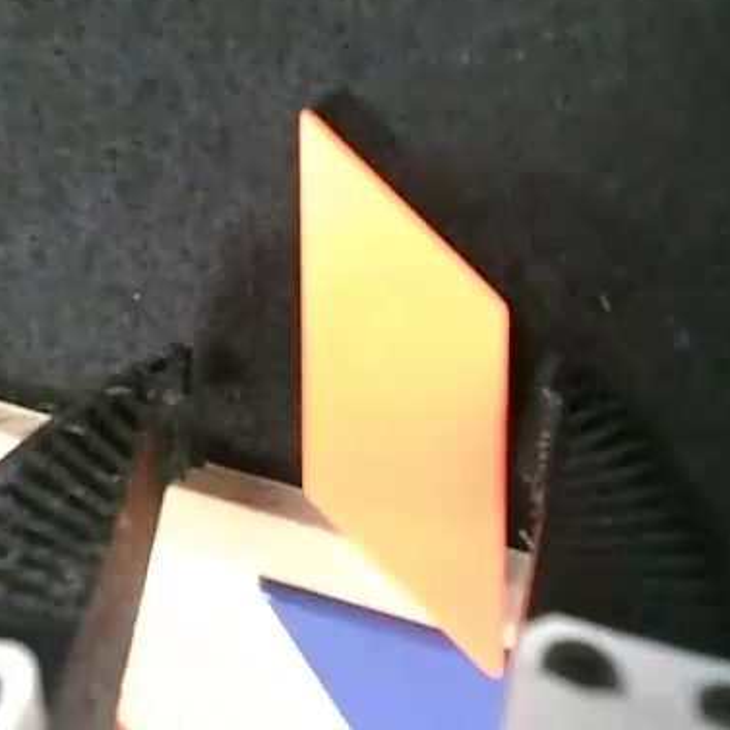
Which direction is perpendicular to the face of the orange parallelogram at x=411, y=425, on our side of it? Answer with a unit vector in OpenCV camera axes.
(-0.08, 0.37, -0.93)
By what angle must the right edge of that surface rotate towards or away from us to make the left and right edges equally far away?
turn it away from us by 2 degrees
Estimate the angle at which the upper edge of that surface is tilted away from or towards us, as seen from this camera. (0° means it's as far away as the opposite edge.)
towards us by 25 degrees
